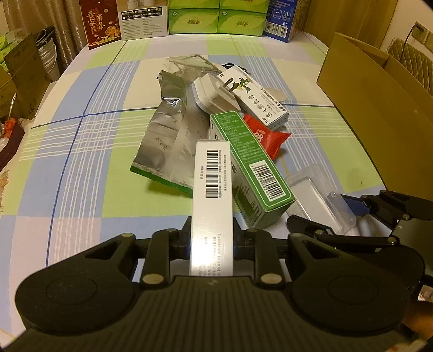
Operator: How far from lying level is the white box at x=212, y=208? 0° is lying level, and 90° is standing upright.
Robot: 2°.
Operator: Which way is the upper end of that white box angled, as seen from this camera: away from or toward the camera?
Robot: Away.
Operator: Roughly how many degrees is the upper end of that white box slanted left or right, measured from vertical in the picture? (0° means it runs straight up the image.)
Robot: 2° right.
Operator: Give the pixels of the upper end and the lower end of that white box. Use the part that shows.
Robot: x=215, y=140 and x=210, y=276
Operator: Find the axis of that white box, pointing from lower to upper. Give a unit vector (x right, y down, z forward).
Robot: (0.03, -0.87, 0.49)
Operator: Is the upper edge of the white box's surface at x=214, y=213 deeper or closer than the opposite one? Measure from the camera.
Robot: Deeper.
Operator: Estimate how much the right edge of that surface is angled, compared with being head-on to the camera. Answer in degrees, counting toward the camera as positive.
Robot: 3
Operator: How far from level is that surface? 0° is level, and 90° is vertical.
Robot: 7°.
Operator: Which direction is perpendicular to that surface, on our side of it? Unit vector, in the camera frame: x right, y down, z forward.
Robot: (-0.04, -0.49, -0.87)
